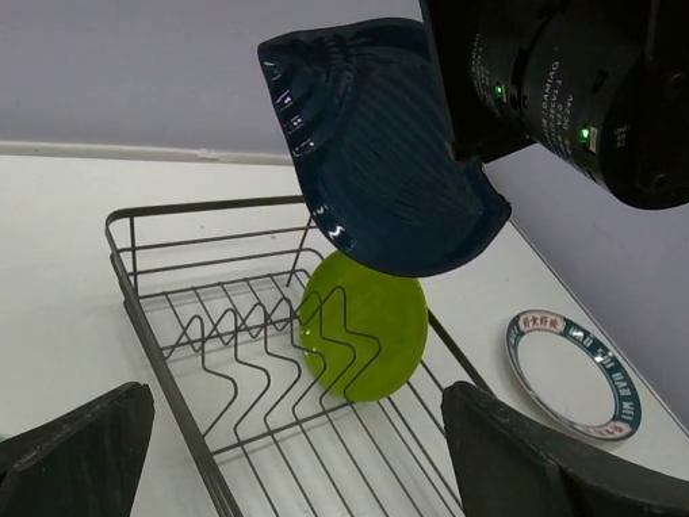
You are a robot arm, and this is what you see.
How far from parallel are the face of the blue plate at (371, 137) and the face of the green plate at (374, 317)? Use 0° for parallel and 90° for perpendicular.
20 deg

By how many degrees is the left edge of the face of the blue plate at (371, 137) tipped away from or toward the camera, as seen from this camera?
away from the camera by 29 deg

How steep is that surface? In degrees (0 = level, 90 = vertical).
82 deg

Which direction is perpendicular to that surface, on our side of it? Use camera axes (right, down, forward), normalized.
(-0.53, 0.21, -0.82)

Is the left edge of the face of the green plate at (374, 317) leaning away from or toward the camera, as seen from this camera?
away from the camera

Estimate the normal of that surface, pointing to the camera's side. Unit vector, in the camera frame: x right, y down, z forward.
(-0.59, -0.13, -0.80)

